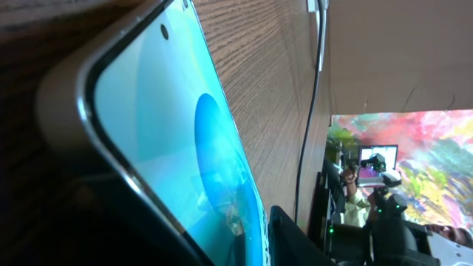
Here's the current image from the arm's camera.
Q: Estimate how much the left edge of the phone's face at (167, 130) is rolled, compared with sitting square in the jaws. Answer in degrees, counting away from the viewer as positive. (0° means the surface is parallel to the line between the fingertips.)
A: -66
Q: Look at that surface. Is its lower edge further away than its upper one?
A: no
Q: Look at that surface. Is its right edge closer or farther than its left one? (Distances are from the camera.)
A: farther
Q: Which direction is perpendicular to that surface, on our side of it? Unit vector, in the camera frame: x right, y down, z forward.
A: x=0.92, y=-0.13, z=-0.38
